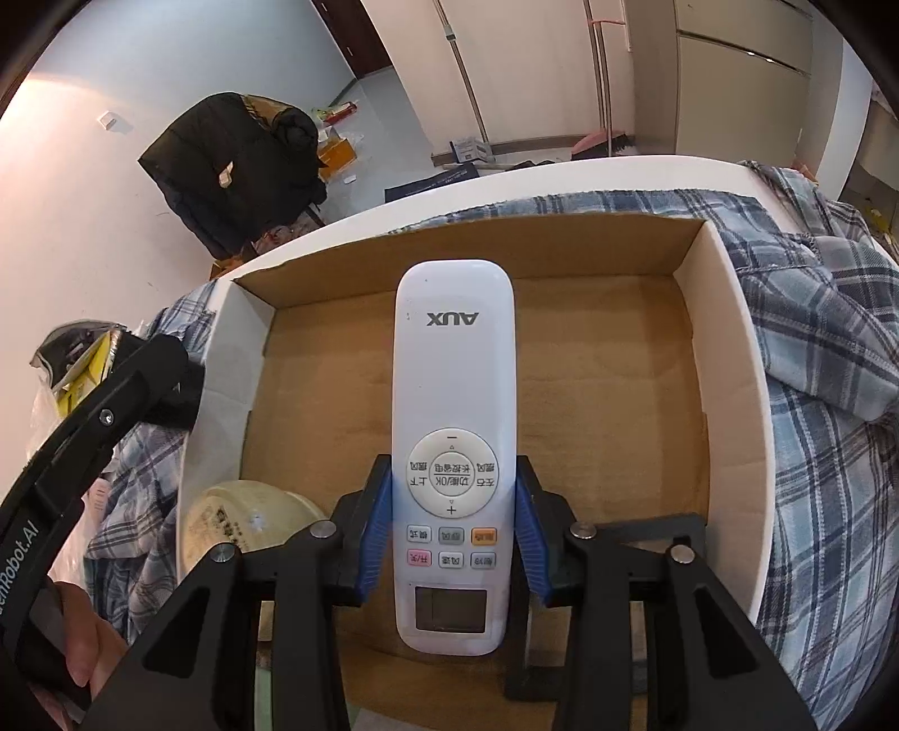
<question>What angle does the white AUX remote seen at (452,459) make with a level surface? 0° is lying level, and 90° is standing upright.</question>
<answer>12 deg</answer>
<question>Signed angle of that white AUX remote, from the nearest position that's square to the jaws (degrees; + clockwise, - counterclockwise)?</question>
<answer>0</answer>
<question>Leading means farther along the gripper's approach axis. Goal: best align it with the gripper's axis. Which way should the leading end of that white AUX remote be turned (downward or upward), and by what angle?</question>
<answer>turn it 67 deg down</answer>
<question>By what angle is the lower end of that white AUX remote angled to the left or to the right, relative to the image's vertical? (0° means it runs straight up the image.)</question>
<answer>0 deg</answer>
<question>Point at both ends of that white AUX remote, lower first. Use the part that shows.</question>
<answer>(452,655) and (451,260)</answer>
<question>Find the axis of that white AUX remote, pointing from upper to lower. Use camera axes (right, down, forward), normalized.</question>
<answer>[0.00, 0.99, -0.17]</answer>
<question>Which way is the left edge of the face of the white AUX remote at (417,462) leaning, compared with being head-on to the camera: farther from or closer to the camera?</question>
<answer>farther</answer>
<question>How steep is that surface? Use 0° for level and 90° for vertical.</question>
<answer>16 deg</answer>
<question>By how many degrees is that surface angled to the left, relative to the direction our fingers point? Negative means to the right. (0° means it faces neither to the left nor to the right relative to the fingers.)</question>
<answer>7</answer>
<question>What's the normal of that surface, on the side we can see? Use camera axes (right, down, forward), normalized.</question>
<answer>[-0.11, -0.17, -0.98]</answer>
